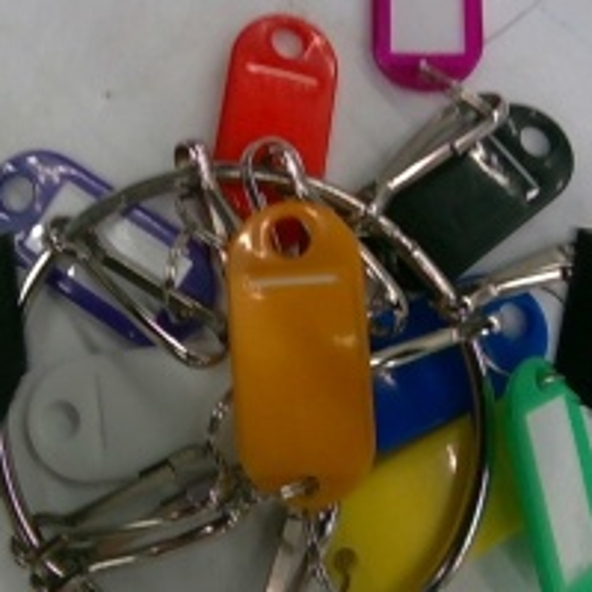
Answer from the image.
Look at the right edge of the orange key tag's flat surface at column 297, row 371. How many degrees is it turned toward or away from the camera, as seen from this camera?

0 degrees

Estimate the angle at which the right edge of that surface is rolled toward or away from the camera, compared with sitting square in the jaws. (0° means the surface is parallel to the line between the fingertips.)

toward by 7 degrees

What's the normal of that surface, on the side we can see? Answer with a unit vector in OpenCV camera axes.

(-0.01, -0.03, -1.00)

